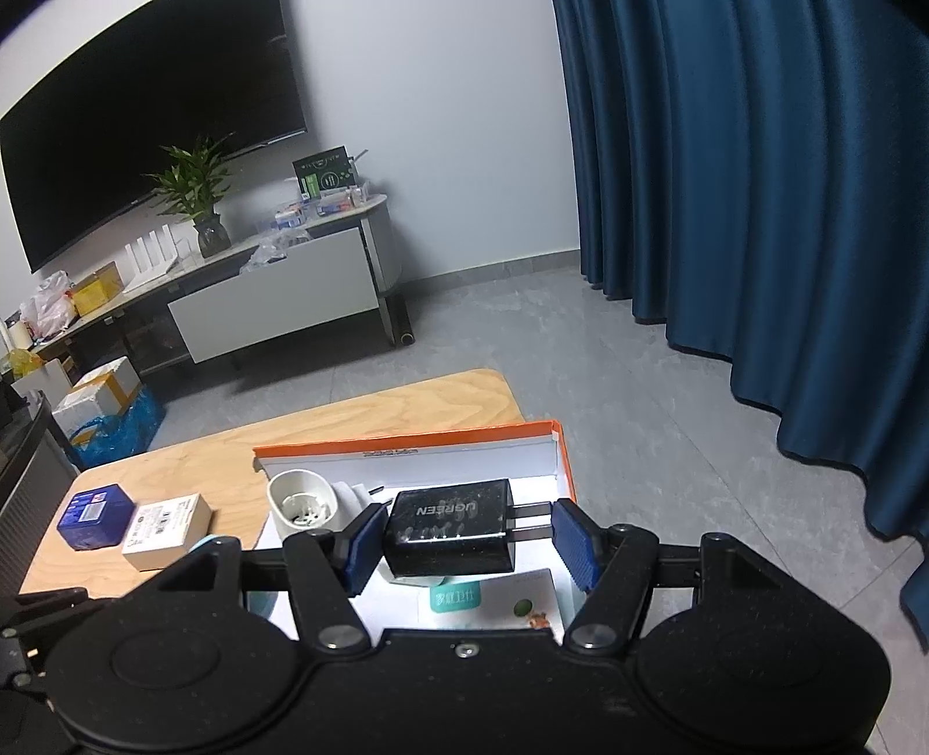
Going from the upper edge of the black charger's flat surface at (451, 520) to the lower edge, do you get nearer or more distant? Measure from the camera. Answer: Nearer
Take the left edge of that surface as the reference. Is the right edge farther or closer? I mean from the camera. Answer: Closer
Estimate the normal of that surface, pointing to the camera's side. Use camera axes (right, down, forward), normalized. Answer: (-0.19, -0.87, -0.45)
